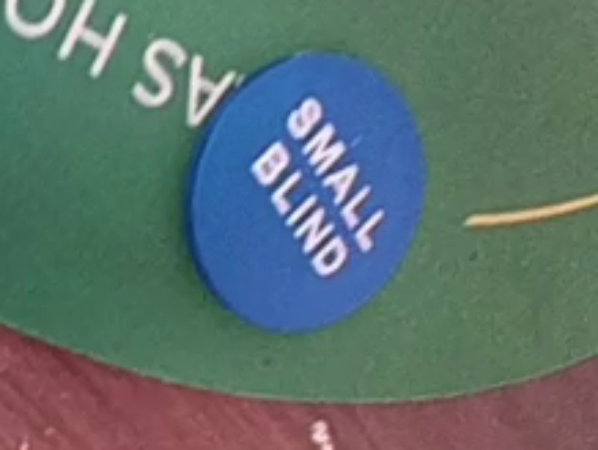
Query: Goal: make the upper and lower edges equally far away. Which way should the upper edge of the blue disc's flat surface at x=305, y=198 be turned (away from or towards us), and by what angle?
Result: turn it 14 deg away from us
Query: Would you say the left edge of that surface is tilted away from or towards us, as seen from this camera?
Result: towards us
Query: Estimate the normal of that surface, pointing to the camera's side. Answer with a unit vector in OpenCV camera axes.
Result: x=0.49, y=0.23, z=-0.84
